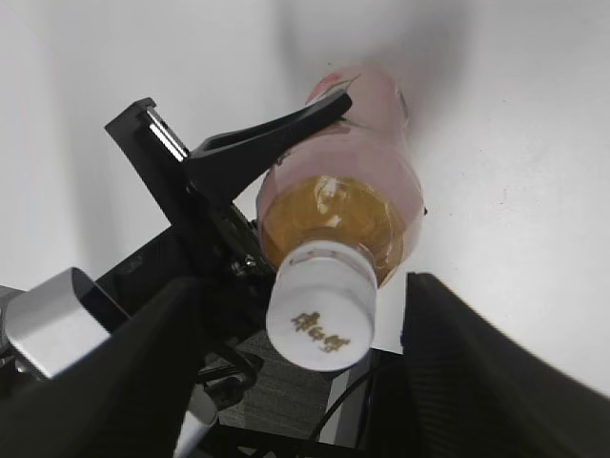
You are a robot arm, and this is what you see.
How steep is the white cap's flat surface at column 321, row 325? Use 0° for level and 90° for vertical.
15 degrees
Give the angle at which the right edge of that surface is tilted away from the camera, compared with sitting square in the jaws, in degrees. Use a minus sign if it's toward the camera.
-13
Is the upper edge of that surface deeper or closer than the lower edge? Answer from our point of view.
closer
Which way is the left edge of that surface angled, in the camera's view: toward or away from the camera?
away from the camera
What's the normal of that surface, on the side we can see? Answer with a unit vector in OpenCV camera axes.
[-0.21, 0.24, -0.95]
